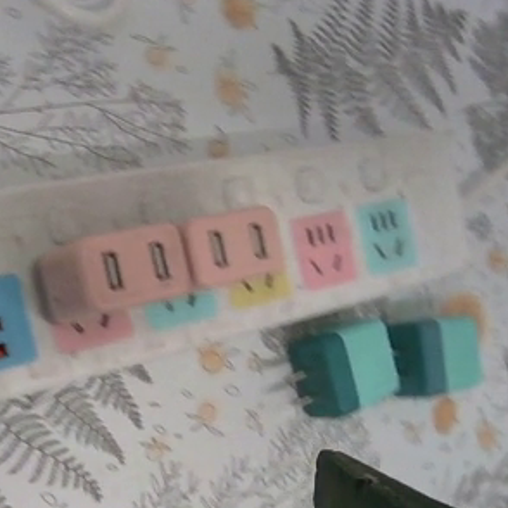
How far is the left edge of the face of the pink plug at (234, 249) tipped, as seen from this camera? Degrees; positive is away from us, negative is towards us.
-37
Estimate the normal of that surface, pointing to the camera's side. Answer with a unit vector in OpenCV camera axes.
[0.61, -0.17, -0.77]
